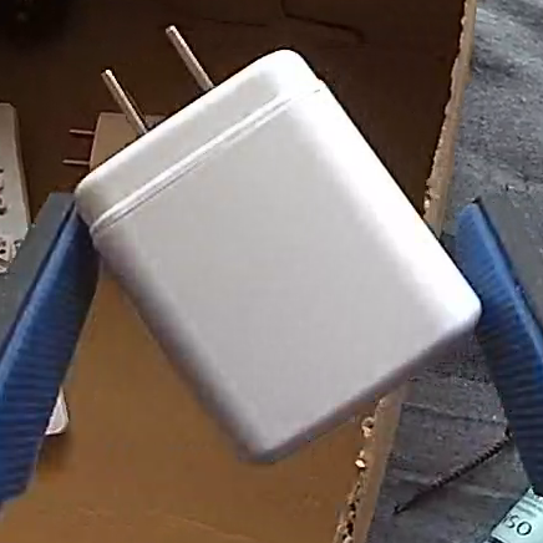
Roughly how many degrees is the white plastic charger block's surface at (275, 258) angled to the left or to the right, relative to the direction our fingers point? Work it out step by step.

Normal (right, down, forward): [-0.08, -0.06, -0.99]
Fingers: [0.01, -0.56, 0.83]
Result: To the left by 6°.

